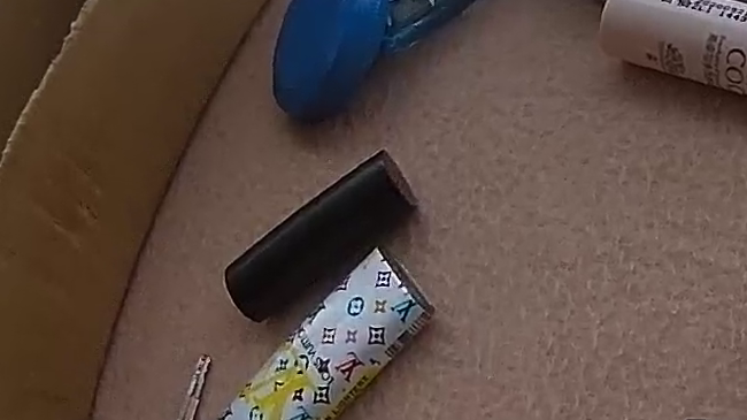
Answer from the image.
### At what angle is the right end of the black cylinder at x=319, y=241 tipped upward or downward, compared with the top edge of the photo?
36 deg upward

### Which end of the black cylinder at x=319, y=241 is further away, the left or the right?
the left end

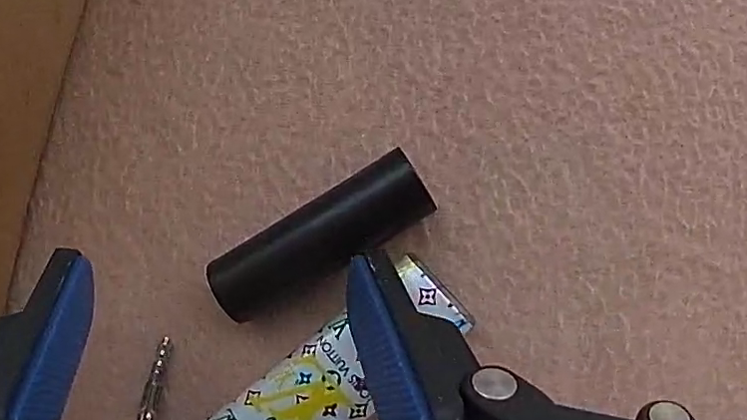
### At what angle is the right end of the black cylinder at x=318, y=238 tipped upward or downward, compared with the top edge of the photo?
31 deg upward

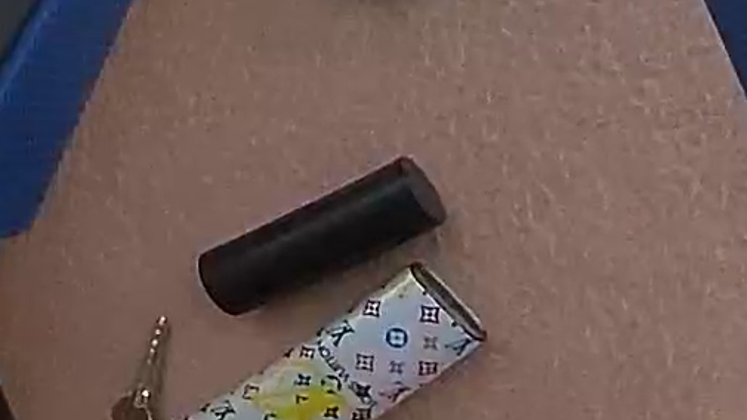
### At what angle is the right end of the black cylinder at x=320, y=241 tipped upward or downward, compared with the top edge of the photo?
26 deg upward

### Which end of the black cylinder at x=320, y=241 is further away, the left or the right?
the left end

